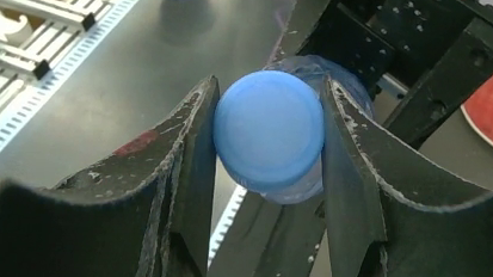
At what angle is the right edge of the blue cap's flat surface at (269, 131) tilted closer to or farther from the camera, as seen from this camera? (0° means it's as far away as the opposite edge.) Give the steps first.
Normal (right, down, forward): [-0.06, -0.22, -0.97]
Result: 1° closer

